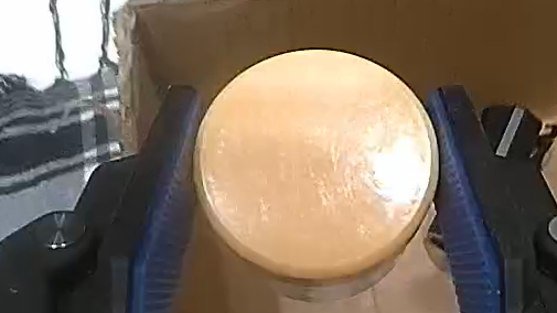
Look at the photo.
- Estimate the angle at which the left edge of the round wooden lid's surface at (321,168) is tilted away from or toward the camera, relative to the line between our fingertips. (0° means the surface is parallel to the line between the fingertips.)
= 2 degrees toward
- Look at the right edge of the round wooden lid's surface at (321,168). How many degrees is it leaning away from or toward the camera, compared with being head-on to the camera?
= 4 degrees away
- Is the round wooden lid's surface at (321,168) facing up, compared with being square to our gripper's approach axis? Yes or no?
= Yes
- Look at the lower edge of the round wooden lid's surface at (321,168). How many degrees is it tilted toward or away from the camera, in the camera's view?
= 1 degree toward
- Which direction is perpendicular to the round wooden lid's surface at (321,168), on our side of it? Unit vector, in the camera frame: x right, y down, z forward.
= (0.01, -0.03, -1.00)
